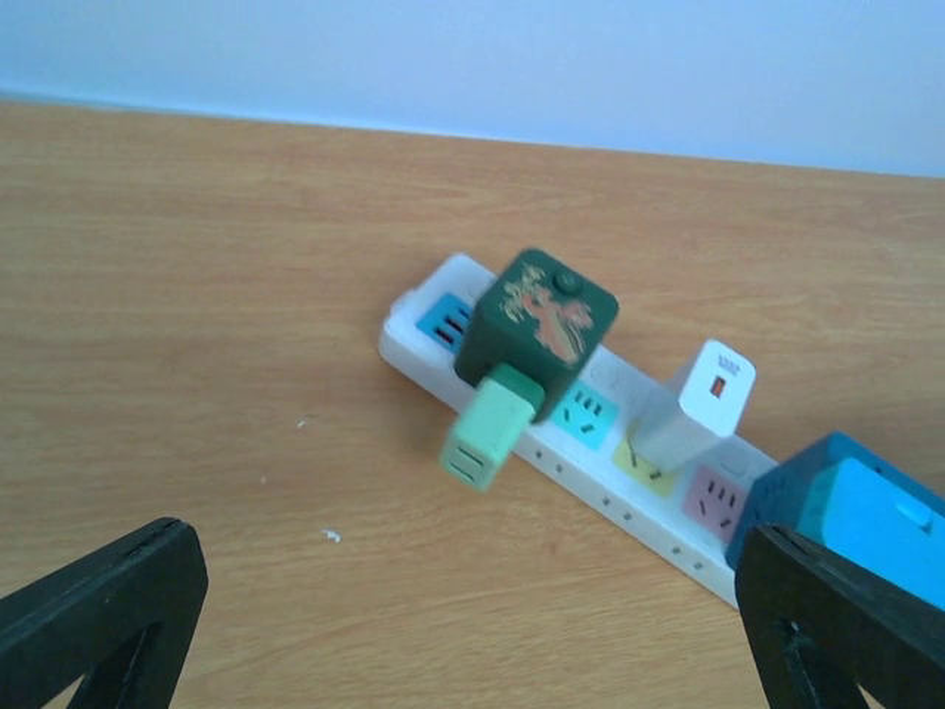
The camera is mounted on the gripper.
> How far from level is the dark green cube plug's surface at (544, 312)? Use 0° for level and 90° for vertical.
2 deg
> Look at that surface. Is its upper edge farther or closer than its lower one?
farther
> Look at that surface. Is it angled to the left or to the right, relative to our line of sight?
to the right
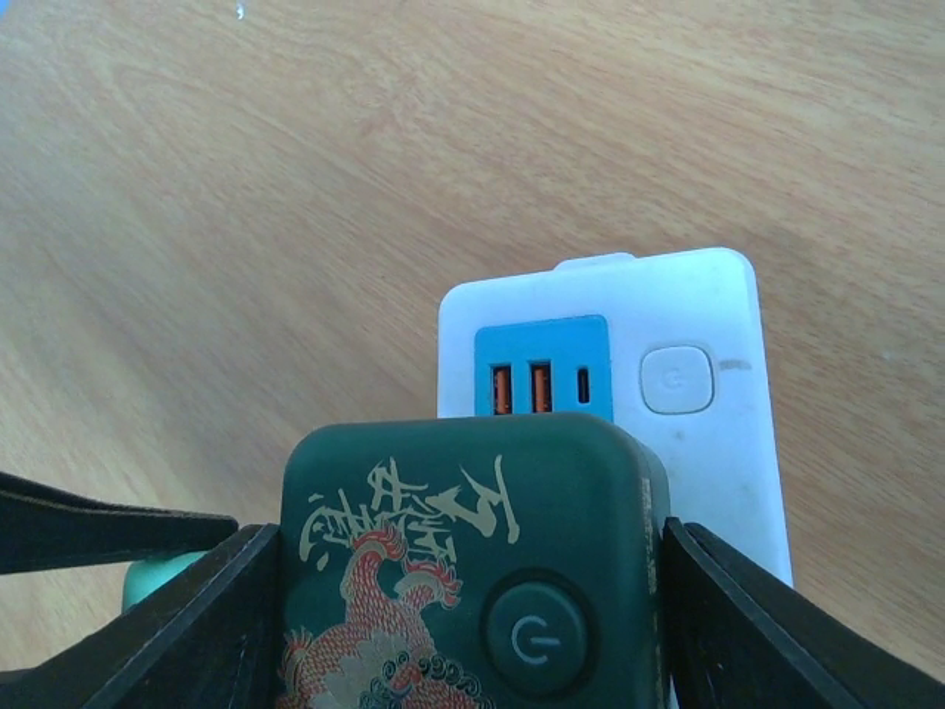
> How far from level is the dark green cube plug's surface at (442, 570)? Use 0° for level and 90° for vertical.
3 deg
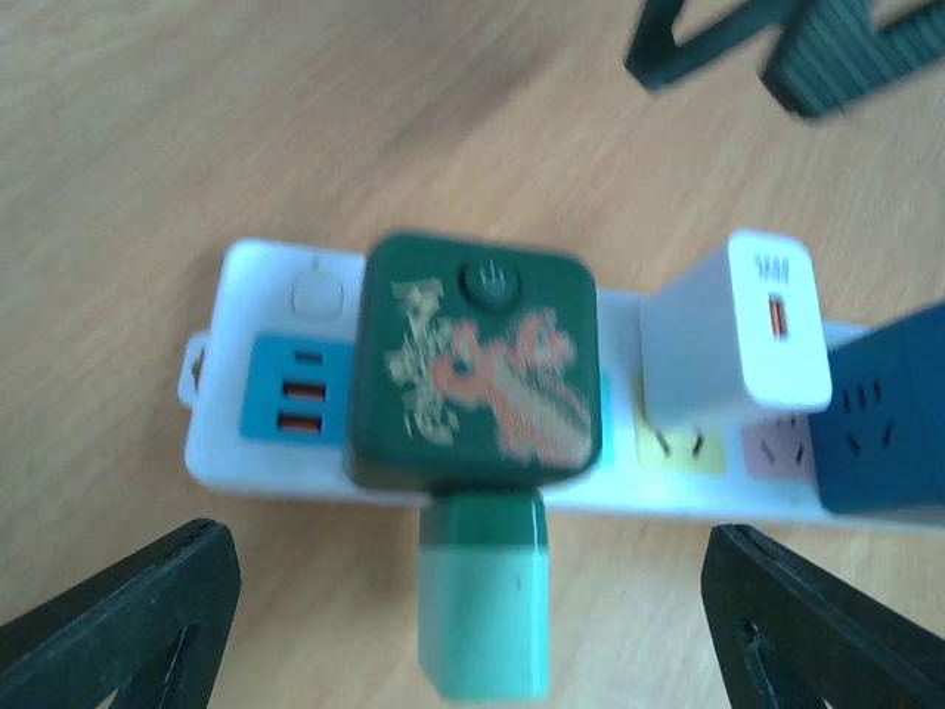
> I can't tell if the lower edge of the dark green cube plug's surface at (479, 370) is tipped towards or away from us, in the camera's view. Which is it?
towards us
